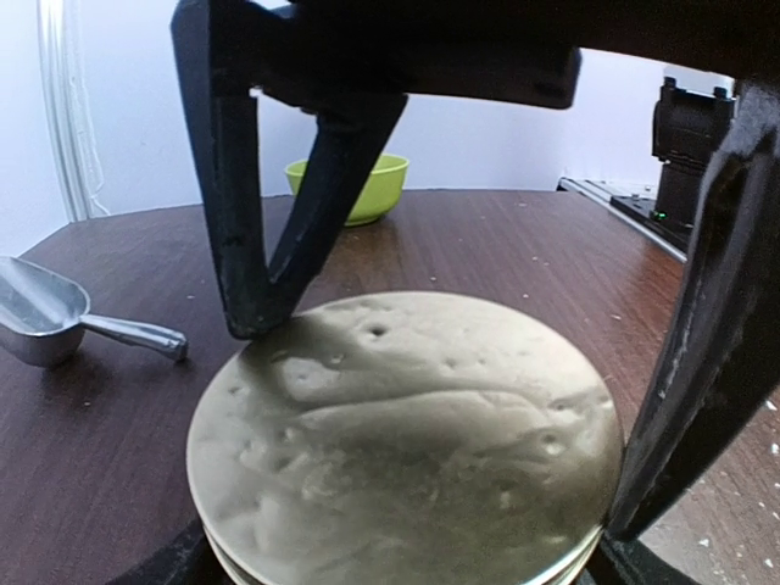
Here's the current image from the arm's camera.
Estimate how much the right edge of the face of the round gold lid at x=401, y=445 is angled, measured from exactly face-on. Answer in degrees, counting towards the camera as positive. 2
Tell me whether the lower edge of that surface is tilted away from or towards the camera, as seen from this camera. towards the camera
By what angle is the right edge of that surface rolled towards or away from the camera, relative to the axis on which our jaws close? 1 degree towards the camera
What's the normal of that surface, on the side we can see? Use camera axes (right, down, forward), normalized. (-0.04, -0.83, -0.56)
